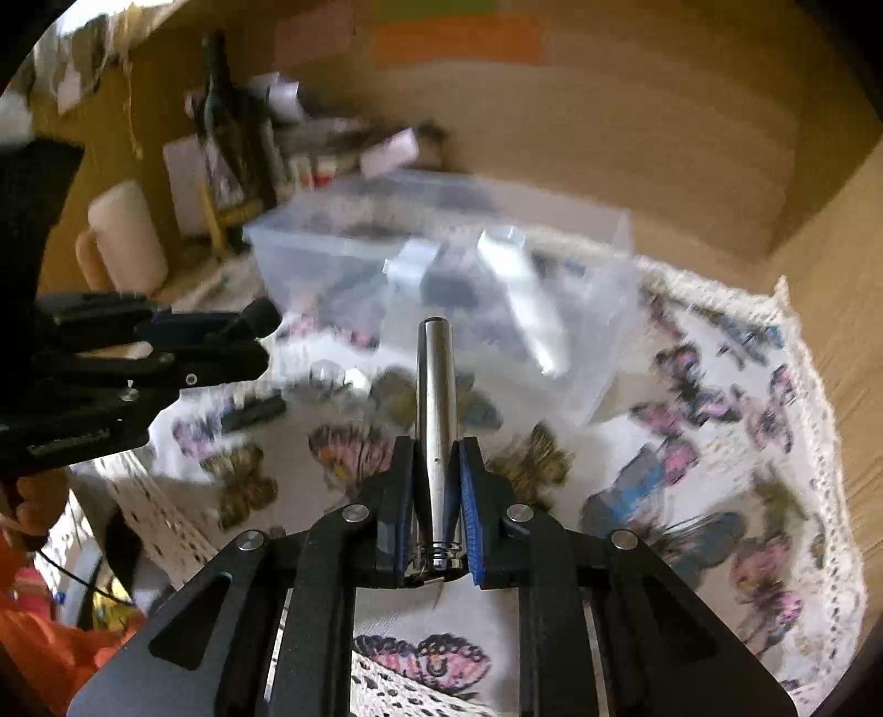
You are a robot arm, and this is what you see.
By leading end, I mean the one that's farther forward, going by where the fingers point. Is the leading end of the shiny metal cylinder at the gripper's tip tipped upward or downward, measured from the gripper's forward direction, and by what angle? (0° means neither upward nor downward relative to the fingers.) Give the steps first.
Ends: upper x=436, y=317; lower x=438, y=571
Axis, lower to upper (right, down, forward): x=-0.02, y=-0.76, z=0.65
Fingers: x=-0.03, y=-0.24, z=0.97
Result: up by 36°
